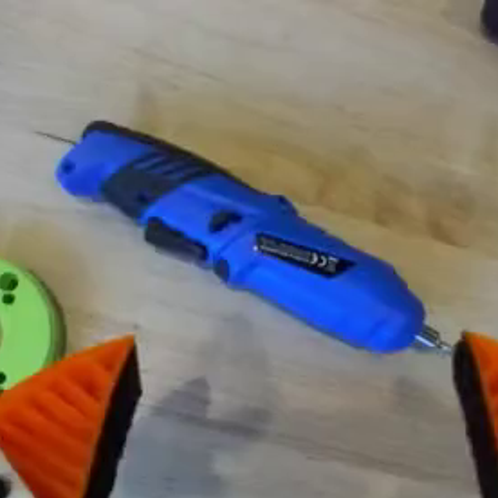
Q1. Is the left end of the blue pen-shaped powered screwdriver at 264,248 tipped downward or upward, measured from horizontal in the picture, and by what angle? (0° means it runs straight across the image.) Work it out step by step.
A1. Ends: left 73,139; right 447,352
Result: up by 30°

